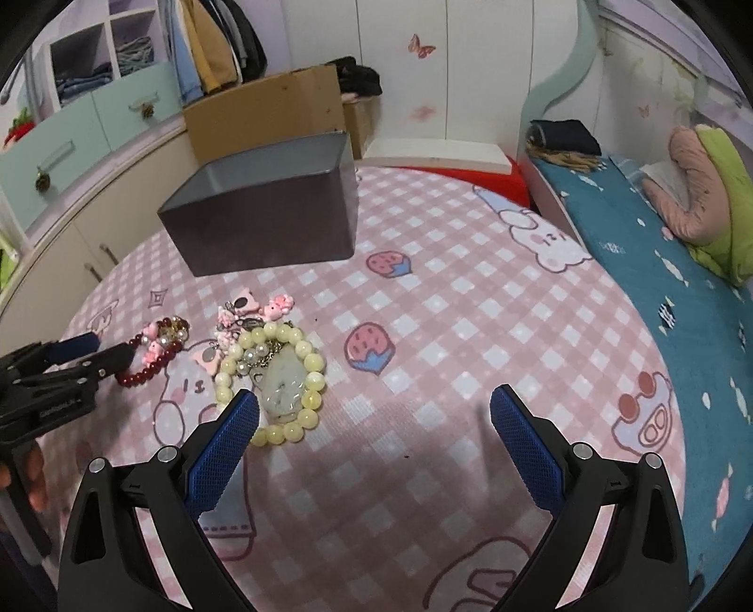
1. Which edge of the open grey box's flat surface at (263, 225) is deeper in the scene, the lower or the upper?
lower
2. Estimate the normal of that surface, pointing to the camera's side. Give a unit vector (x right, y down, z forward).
[0.01, 0.76, -0.64]
